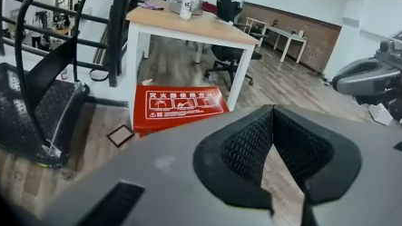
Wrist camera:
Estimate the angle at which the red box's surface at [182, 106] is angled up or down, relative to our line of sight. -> Up by 40°.
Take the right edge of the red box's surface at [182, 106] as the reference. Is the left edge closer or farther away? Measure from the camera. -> Closer.
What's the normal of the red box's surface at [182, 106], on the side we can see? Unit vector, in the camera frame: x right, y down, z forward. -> x=0.18, y=-0.61, z=-0.77
